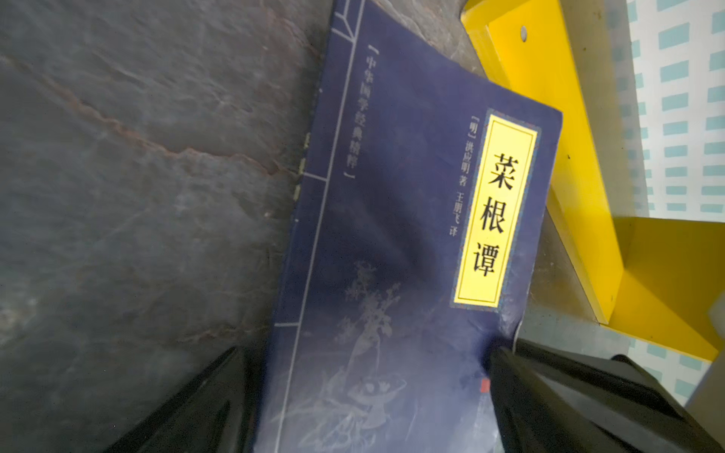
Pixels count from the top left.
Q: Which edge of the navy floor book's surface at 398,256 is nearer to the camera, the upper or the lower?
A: The upper edge.
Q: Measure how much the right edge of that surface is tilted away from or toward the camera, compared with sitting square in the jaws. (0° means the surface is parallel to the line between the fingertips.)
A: 24 deg away from the camera.
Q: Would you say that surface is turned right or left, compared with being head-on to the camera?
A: Right.
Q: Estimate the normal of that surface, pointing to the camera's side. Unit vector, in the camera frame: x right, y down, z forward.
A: x=0.40, y=0.10, z=-0.91
